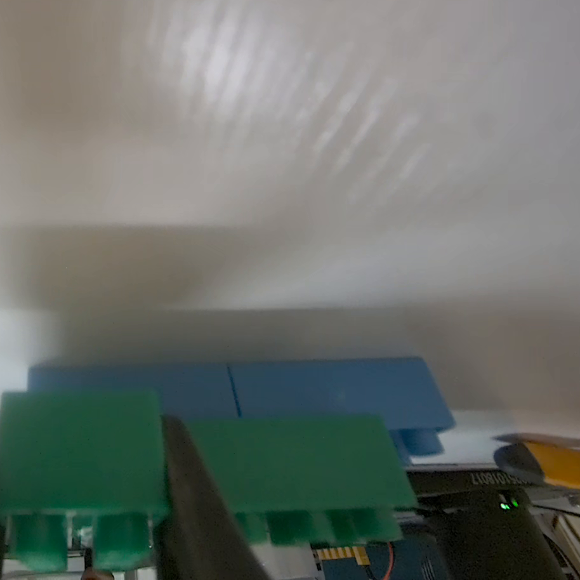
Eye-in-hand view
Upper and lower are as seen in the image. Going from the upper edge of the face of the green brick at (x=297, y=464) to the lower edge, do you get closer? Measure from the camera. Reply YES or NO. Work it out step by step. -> Normal (right, down, forward): (0.38, -0.48, -0.79)
Result: YES
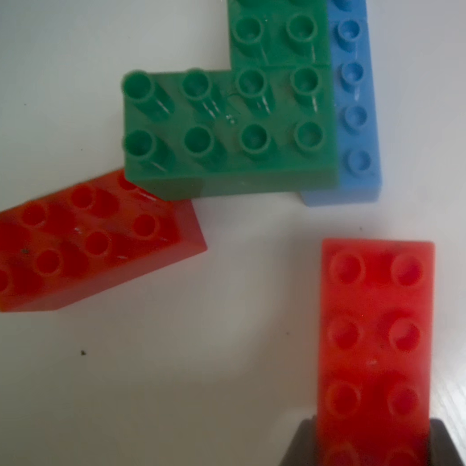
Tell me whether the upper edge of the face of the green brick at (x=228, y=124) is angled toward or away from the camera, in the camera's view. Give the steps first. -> Normal (right, down, forward): (-0.35, -0.13, -0.93)
Result: away
